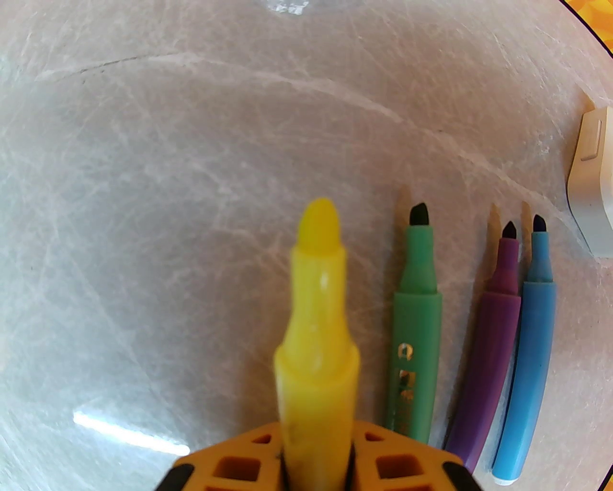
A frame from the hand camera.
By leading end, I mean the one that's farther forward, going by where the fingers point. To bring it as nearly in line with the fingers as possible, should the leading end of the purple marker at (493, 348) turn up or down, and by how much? Turn it 57 degrees down
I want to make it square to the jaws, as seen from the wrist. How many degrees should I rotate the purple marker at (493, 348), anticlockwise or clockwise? Turn it 14 degrees anticlockwise
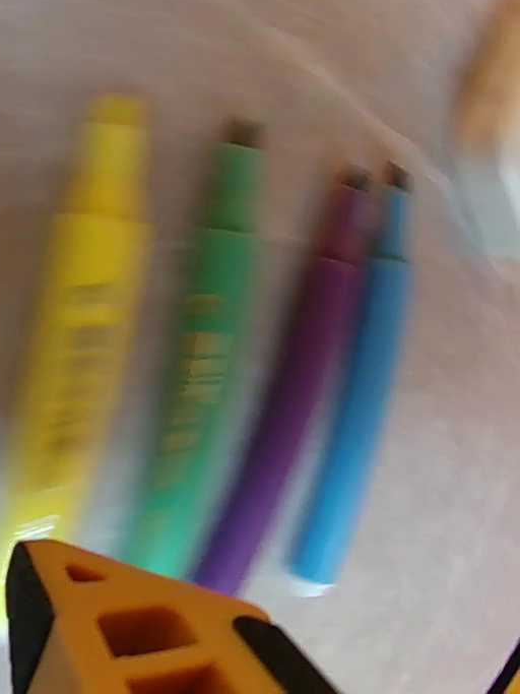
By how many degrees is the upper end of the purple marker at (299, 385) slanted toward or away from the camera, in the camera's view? 6 degrees away
